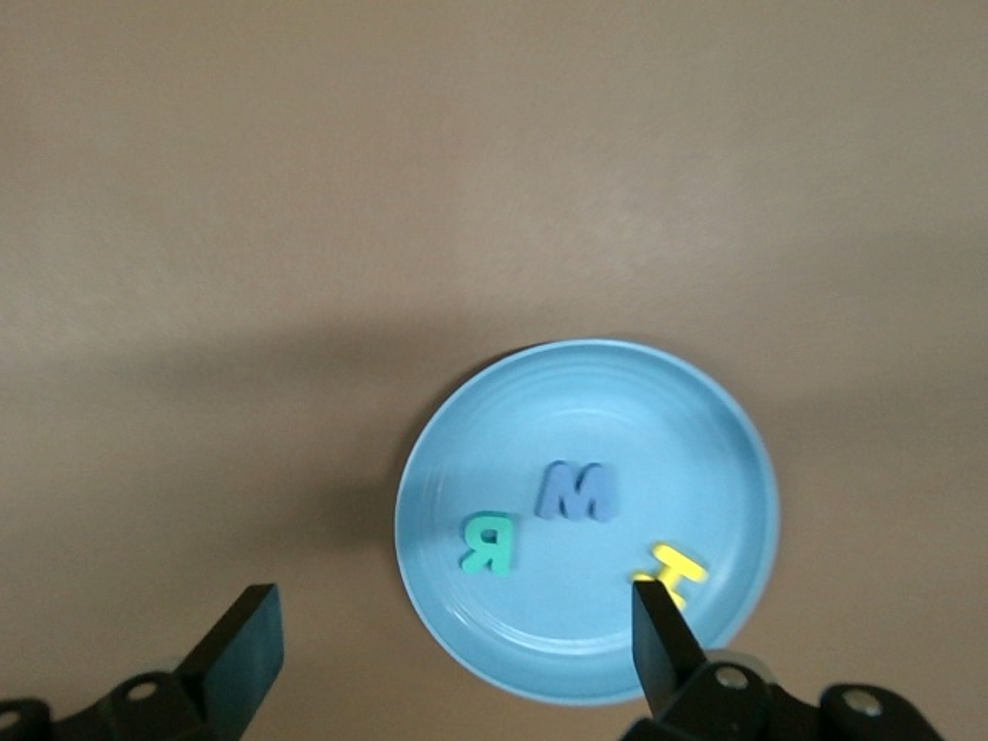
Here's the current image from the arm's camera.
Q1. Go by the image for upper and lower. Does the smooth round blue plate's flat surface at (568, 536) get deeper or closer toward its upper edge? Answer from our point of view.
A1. closer

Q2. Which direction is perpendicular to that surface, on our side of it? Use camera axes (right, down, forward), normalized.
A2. (0.03, 0.13, -0.99)

